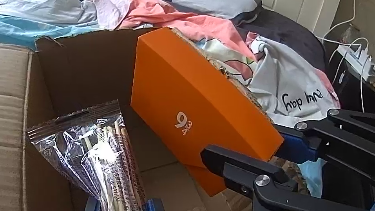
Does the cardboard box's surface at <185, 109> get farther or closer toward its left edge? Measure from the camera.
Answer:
farther
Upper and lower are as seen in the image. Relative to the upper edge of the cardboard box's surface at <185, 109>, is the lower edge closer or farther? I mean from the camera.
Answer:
farther
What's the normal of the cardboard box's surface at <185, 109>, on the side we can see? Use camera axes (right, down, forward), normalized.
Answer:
(-0.64, 0.45, -0.63)
